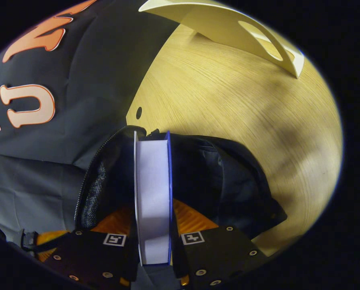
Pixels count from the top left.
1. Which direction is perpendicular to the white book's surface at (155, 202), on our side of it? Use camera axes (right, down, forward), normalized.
x=0.22, y=-0.31, z=-0.92
